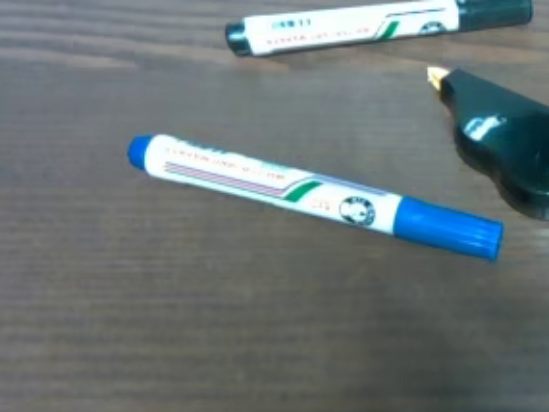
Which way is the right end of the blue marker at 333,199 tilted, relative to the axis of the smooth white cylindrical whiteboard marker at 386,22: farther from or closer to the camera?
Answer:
Closer.
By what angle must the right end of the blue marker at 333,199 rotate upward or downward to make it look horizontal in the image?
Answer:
Turn it up by 15 degrees.
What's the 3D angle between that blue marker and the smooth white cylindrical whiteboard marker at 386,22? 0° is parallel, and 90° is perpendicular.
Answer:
33 degrees.
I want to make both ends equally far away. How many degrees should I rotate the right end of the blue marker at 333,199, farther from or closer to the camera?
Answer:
Turn it farther from the camera by 22 degrees.
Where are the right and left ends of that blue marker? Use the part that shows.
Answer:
500,242 and 130,146
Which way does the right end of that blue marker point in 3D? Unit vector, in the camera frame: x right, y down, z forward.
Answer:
[0.88, 0.24, -0.41]
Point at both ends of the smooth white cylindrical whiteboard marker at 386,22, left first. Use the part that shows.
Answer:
226,40 and 532,7
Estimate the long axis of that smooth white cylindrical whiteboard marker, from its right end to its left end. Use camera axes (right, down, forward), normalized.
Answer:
[-0.97, 0.21, 0.09]
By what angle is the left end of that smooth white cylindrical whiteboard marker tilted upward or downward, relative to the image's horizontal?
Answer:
Down by 6 degrees.
